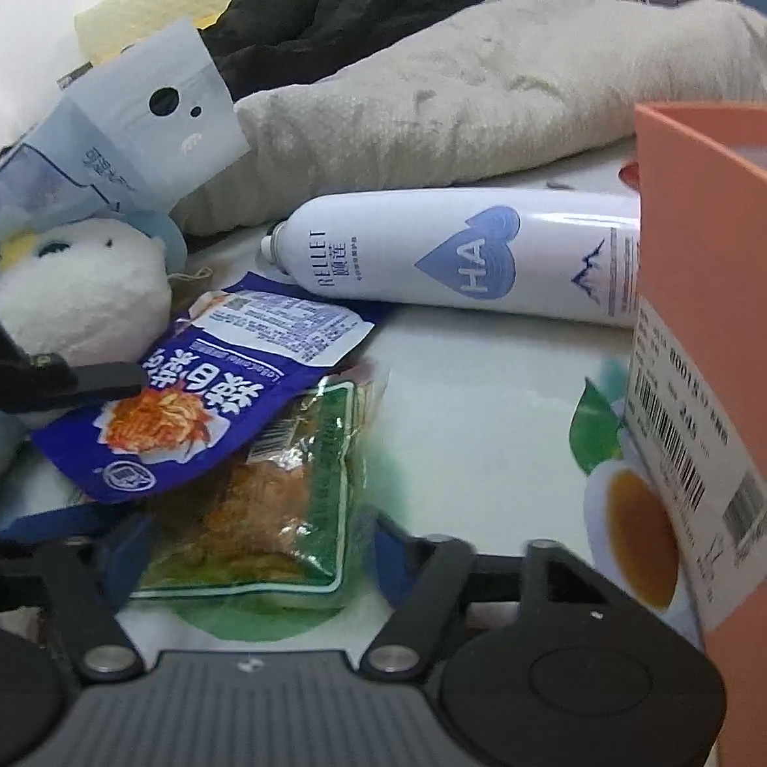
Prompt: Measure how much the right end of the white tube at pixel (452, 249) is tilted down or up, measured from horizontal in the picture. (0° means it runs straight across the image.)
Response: down by 2°

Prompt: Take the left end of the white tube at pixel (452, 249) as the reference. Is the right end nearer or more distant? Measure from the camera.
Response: nearer

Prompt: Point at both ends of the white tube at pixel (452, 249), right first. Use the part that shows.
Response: (640, 264) and (261, 251)

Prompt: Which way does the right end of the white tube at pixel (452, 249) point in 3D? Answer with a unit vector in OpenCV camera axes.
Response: [0.91, 0.13, -0.40]

